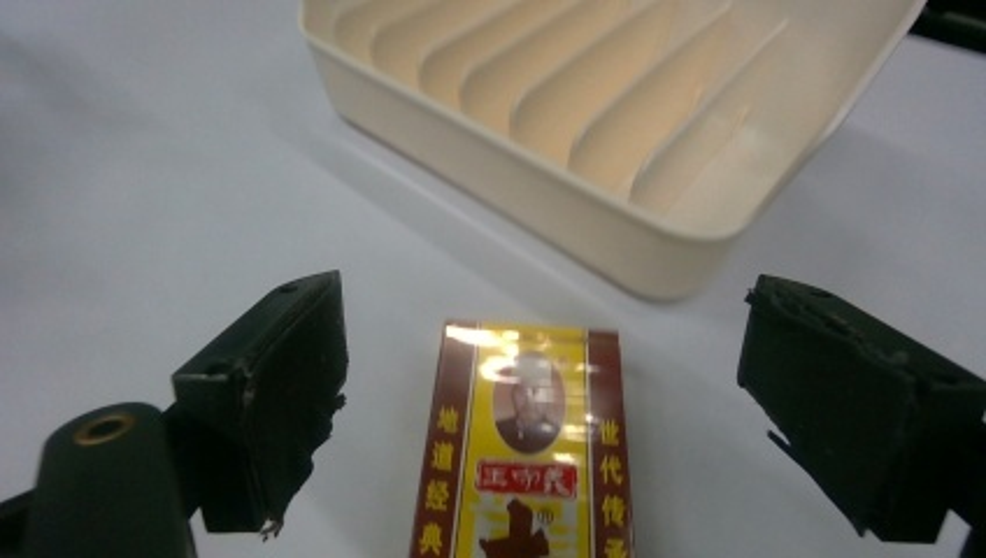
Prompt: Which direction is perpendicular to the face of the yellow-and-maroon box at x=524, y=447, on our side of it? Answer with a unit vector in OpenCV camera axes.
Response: x=0.00, y=-0.60, z=-0.80

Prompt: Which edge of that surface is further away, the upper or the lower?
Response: Upper.

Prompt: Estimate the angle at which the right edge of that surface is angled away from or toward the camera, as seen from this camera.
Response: 3 degrees away.

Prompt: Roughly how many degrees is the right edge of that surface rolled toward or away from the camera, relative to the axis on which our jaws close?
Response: 1 degree toward.

